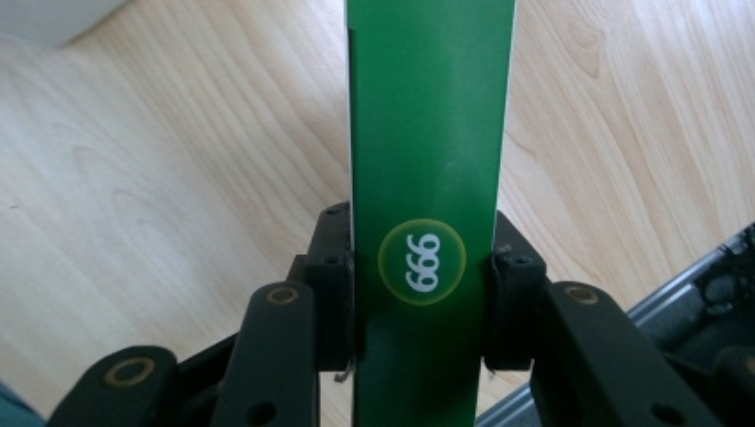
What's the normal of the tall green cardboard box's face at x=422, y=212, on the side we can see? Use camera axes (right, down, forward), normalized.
x=0.00, y=0.24, z=-0.97
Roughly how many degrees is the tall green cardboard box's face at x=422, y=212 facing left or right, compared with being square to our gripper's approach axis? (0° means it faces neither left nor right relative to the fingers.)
0 deg
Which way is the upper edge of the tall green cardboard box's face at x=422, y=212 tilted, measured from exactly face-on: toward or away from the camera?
Toward the camera
